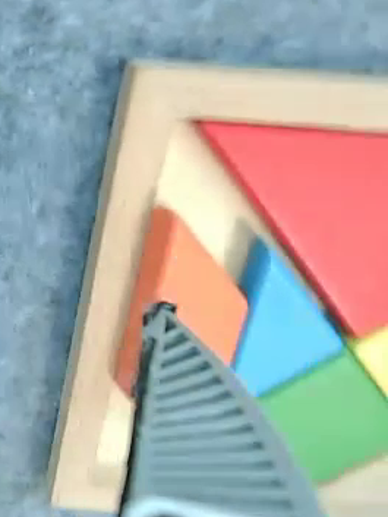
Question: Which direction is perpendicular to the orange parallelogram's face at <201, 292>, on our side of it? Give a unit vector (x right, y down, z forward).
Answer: (0.47, 0.40, -0.79)

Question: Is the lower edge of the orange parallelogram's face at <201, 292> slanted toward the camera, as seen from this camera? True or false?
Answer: False

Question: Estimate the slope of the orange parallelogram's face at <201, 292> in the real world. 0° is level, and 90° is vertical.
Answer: 10 degrees

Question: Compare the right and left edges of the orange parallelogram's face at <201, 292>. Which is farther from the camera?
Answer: Right

